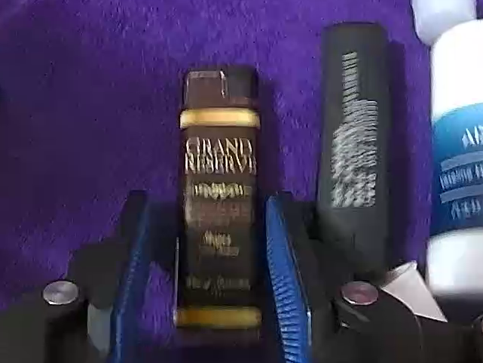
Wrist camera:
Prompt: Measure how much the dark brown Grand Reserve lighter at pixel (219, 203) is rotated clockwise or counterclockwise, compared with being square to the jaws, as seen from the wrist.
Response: clockwise by 1 degree

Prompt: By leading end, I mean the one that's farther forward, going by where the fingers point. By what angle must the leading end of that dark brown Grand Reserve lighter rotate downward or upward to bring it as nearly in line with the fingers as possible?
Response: turn it downward by 48 degrees

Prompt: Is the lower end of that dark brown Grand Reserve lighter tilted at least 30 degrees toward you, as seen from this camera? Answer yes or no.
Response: no

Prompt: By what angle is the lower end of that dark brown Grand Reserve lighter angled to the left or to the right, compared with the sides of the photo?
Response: to the left by 1 degree

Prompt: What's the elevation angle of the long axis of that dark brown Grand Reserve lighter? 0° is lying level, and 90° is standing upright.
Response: 1 degree

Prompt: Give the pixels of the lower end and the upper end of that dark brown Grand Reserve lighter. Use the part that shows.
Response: (217, 340) and (220, 66)

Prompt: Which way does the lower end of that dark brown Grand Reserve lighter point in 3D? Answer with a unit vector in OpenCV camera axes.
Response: x=0.01, y=0.96, z=-0.27

